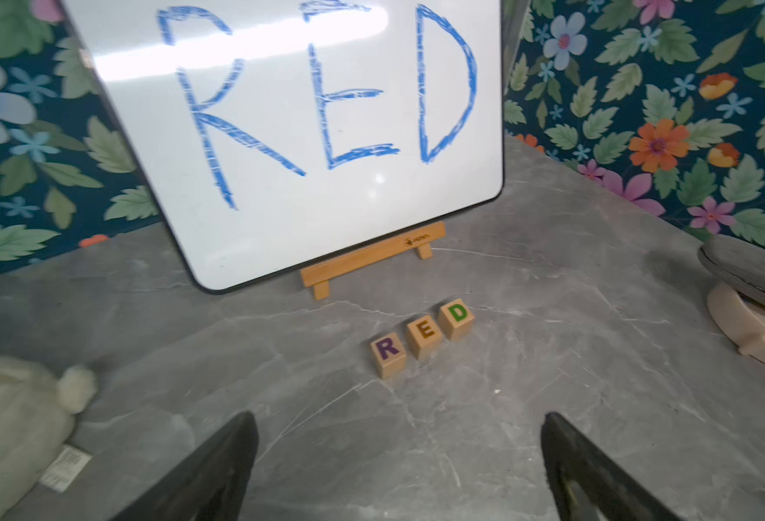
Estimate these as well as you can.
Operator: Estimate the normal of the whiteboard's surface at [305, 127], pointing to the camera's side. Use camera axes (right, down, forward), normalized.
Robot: (0.42, 0.33, -0.84)
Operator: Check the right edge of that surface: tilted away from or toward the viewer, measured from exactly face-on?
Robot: away
